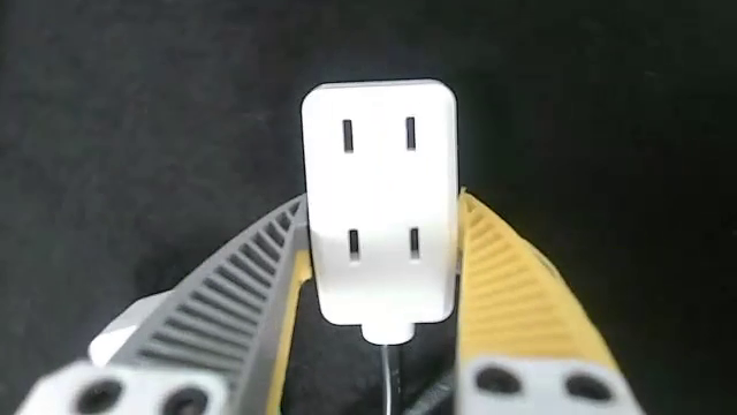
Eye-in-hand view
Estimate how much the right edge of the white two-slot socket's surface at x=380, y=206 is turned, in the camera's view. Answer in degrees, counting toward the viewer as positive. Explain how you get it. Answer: Normal (right, down, forward): (-0.08, 0.35, -0.93)
Result: 4
